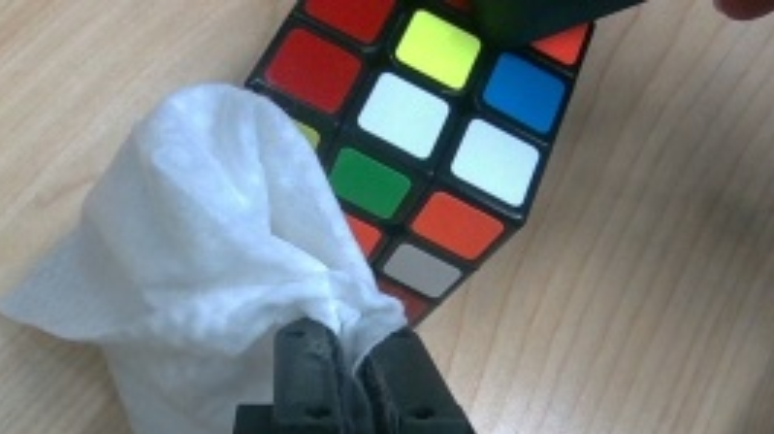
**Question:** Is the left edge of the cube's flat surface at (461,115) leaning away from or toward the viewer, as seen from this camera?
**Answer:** toward

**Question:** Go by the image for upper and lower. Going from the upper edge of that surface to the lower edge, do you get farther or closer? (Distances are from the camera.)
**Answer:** closer

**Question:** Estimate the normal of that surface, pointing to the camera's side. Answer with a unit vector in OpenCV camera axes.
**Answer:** x=0.22, y=-0.35, z=-0.91

